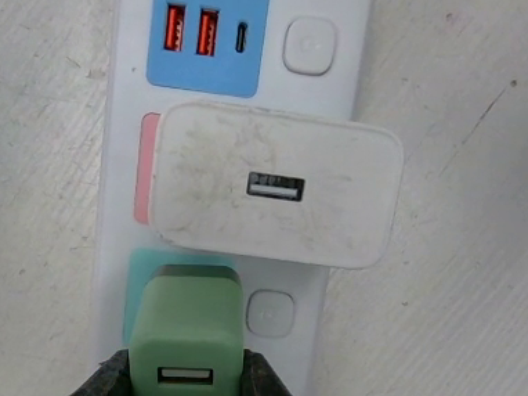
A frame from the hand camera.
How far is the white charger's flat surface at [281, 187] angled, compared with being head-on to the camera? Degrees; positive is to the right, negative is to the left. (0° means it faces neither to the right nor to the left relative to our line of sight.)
8

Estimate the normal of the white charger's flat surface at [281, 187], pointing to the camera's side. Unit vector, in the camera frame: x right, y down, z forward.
[0.11, 0.01, -0.99]

